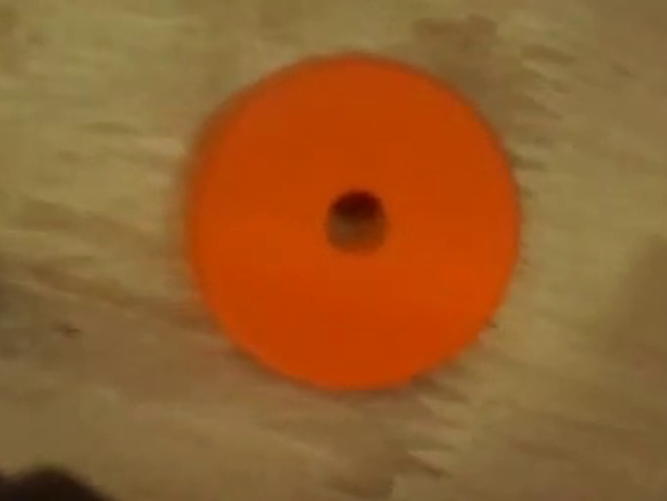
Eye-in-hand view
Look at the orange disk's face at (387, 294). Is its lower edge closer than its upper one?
No

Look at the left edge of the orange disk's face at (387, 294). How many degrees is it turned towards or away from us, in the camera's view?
13° towards us

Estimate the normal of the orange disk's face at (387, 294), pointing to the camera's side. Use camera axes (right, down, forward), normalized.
x=0.19, y=0.21, z=-0.96

